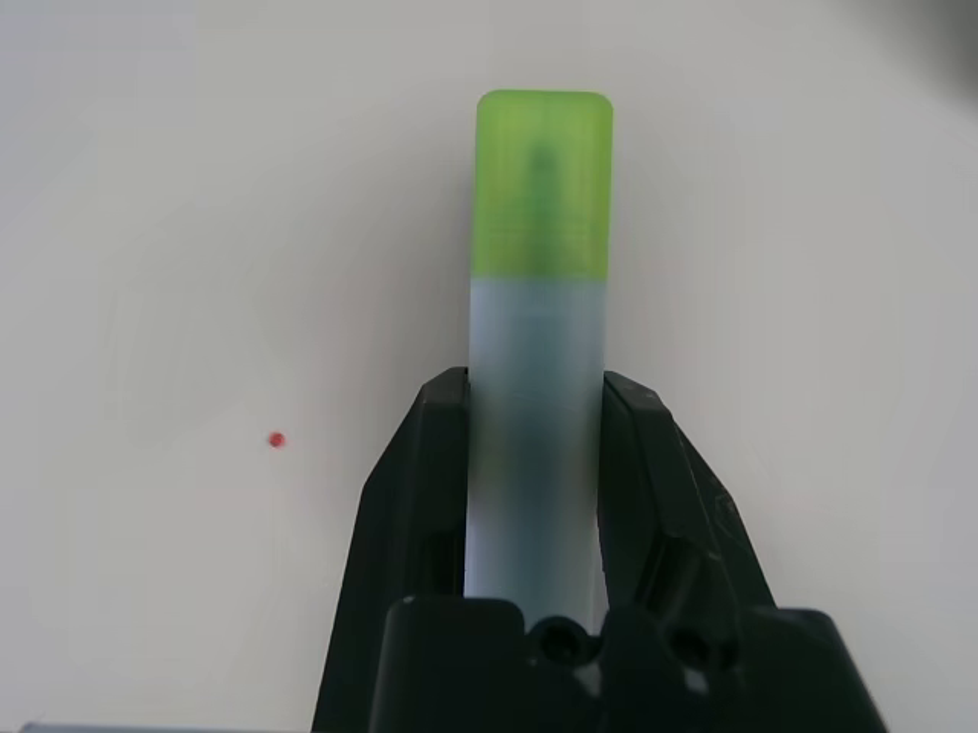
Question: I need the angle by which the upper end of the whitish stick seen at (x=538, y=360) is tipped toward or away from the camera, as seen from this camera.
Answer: 4 degrees toward

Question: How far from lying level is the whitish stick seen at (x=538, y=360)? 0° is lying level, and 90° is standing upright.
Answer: 8 degrees

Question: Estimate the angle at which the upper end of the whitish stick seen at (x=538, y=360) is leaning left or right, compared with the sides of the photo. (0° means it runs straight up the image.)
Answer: 3 degrees right

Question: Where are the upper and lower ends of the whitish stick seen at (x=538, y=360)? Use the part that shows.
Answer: (x=551, y=90) and (x=524, y=624)

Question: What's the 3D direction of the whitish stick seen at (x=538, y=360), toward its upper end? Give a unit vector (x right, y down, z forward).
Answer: x=0.04, y=-1.00, z=-0.07

